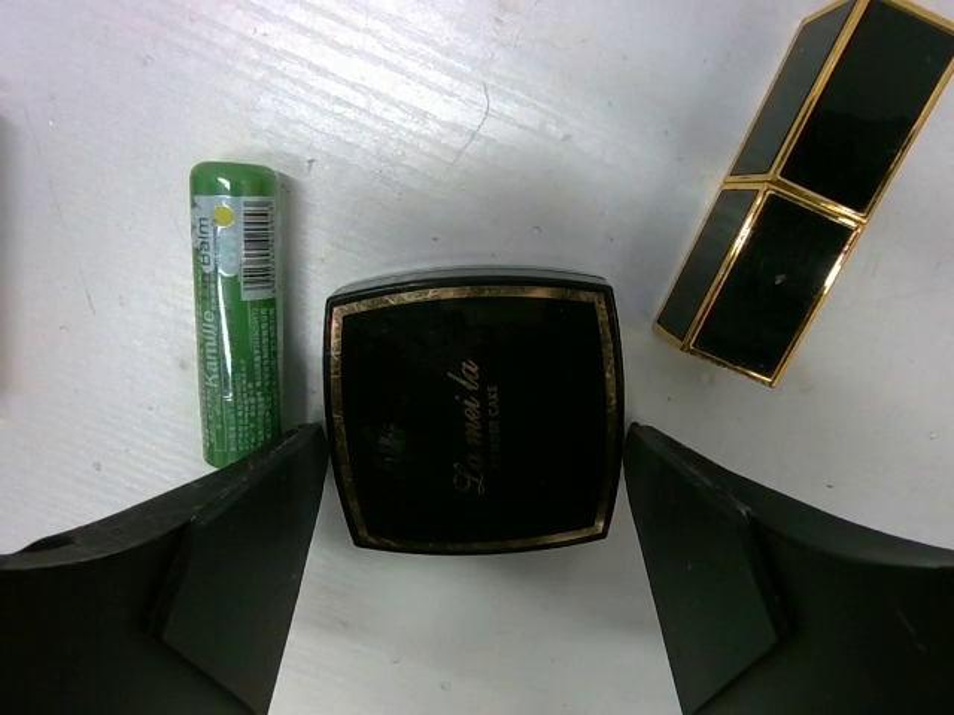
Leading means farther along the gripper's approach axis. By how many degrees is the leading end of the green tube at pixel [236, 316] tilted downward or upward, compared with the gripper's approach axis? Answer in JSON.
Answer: {"direction": "up", "degrees": 56}
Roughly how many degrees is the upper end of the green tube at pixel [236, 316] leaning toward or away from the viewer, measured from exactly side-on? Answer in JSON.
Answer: {"direction": "toward", "degrees": 13}
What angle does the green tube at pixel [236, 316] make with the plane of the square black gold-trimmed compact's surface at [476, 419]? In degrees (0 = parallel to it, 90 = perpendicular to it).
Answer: 1 deg
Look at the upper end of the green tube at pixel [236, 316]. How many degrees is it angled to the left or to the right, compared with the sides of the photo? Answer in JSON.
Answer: {"direction": "left", "degrees": 2}
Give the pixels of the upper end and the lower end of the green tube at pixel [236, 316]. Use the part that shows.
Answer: [233, 163] and [241, 465]
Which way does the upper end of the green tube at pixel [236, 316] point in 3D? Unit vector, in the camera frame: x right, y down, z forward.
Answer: [0.08, -0.96, -0.26]
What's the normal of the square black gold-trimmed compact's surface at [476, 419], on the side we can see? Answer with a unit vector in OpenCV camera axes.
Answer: [0.00, 0.25, -0.97]
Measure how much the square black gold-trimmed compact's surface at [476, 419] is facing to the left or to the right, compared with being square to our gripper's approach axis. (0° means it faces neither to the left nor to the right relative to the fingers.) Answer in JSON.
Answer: {"direction": "right", "degrees": 1}
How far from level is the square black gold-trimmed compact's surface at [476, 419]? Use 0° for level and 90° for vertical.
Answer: 2 deg
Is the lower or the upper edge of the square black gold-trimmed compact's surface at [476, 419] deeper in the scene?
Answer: Lower
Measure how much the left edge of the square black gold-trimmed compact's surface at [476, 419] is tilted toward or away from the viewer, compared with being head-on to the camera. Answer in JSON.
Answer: {"direction": "none", "degrees": 0}
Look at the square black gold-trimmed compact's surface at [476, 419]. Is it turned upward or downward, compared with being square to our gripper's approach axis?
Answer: Up
